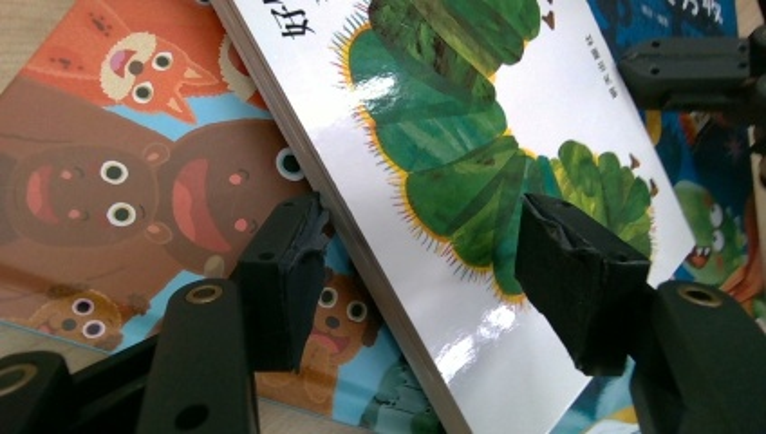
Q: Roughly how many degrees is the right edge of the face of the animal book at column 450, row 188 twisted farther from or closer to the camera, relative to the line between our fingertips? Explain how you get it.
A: Normal (right, down, forward): (0.45, -0.13, -0.88)
Line between the fingertips: (1.00, 0.00, 0.00)
Result: 27° farther
